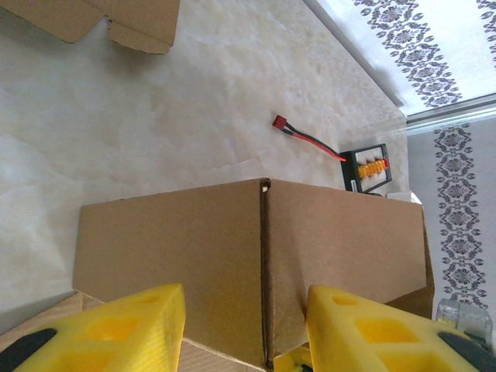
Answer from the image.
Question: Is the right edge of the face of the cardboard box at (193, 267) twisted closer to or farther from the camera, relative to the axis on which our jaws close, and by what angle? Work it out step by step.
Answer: Normal (right, down, forward): [-0.68, -0.17, -0.72]
Line between the fingertips: [1.00, 0.01, 0.01]
Result: 43 degrees closer

